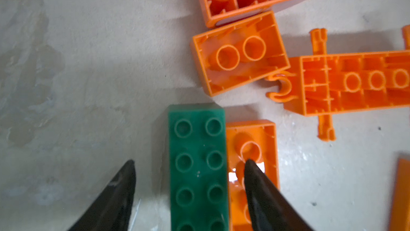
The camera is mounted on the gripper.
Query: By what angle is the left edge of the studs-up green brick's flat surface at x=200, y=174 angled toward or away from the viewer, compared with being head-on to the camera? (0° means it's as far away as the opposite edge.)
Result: Toward by 7 deg.
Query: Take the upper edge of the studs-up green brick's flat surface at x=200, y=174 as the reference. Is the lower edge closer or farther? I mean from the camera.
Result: Farther.
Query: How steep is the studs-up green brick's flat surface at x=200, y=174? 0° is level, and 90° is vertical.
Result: 3 deg.
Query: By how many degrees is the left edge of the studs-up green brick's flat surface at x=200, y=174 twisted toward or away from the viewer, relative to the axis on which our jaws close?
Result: Toward by 3 deg.
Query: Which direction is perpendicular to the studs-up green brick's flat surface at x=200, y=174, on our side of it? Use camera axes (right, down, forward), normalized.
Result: [0.14, 0.17, -0.98]
